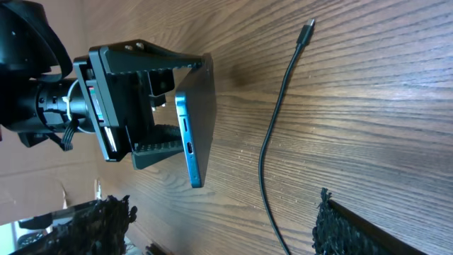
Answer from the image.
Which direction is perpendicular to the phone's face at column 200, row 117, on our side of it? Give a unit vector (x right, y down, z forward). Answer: (0.99, -0.07, -0.09)
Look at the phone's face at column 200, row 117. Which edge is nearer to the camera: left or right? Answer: The left edge
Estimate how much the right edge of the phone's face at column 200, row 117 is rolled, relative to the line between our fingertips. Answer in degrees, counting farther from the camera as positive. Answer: 83
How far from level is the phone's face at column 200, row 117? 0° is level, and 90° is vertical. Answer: 51°
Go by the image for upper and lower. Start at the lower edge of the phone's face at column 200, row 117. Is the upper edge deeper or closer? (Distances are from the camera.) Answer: Deeper
